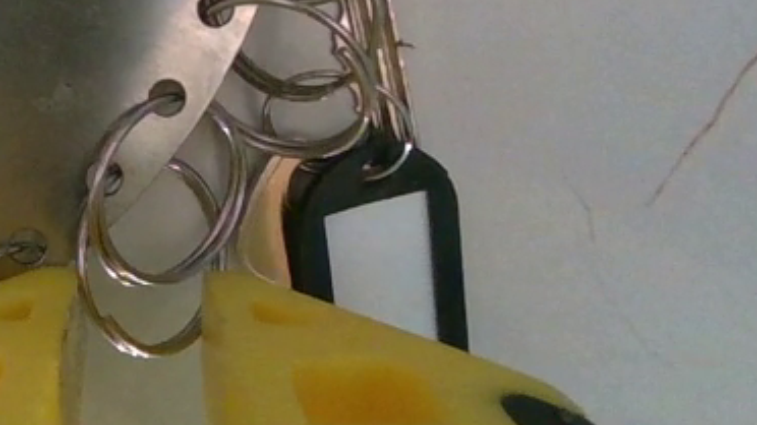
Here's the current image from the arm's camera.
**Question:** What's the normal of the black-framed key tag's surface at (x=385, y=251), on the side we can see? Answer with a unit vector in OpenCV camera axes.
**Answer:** [0.47, 0.37, -0.80]

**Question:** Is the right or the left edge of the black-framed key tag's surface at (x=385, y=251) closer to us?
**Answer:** Left.

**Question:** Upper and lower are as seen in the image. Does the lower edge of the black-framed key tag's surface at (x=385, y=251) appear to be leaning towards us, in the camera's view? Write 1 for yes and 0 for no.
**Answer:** 0

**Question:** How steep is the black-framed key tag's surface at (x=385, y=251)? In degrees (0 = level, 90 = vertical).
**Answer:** 5°.

